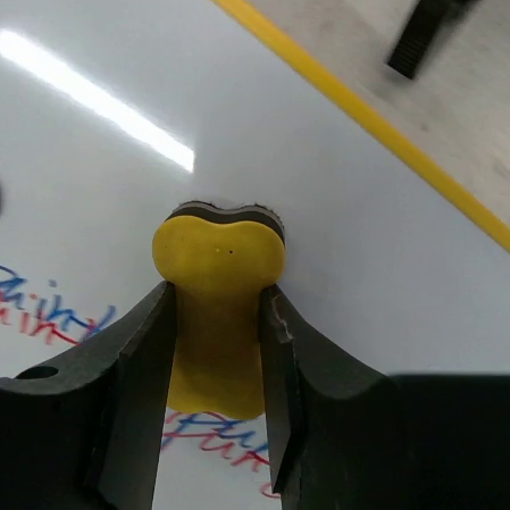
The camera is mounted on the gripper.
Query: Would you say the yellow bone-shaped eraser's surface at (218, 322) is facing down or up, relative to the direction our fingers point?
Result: Up
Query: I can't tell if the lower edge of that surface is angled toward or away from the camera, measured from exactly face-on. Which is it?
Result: Away
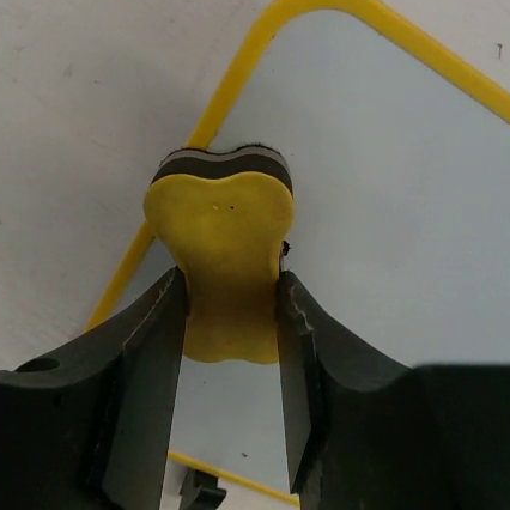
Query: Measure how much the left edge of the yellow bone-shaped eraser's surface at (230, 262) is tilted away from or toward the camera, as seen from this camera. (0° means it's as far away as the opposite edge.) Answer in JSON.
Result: {"direction": "away", "degrees": 4}
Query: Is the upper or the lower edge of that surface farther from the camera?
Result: Lower
